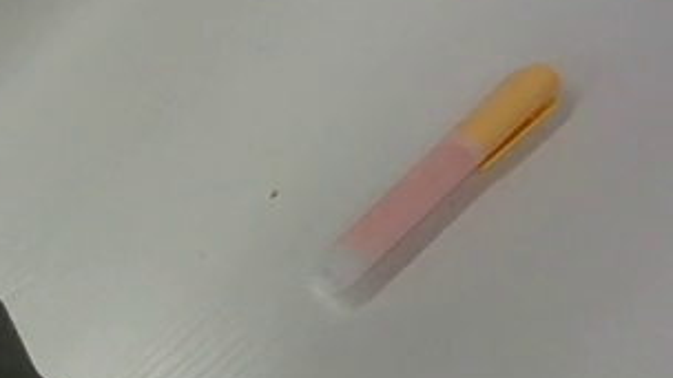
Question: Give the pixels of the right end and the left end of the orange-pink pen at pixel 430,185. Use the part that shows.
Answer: 554,72 and 319,285

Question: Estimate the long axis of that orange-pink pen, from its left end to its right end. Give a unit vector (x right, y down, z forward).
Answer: x=0.70, y=-0.69, z=0.19

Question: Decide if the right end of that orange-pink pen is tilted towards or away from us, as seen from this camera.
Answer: Away from us

